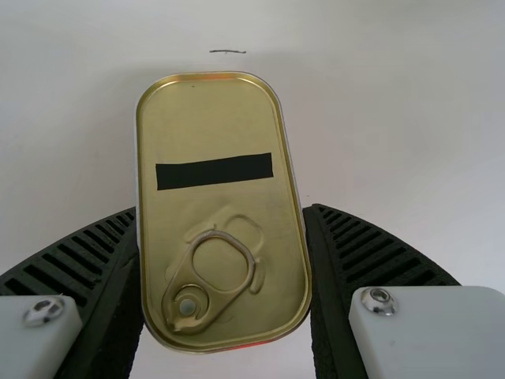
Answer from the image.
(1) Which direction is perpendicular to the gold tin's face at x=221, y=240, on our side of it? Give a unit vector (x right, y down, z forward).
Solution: x=0.13, y=-0.19, z=-0.97
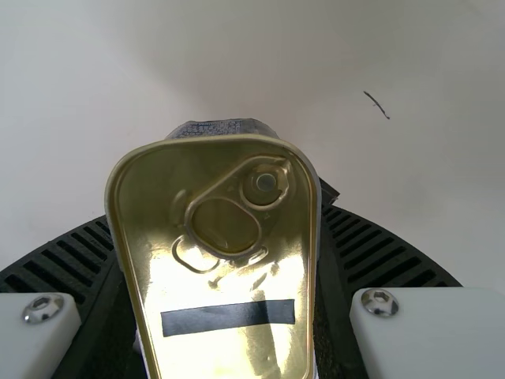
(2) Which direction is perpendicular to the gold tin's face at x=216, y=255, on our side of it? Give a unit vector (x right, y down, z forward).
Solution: x=0.06, y=0.23, z=-0.97
